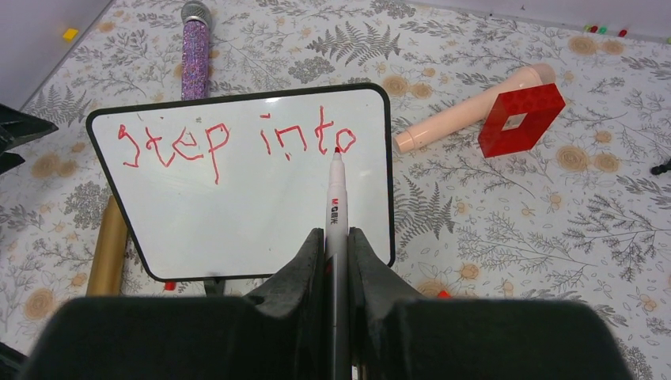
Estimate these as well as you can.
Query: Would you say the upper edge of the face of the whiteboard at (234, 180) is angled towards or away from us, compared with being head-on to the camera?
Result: Towards
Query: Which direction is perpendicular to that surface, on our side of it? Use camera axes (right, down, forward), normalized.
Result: x=-0.05, y=0.42, z=-0.90
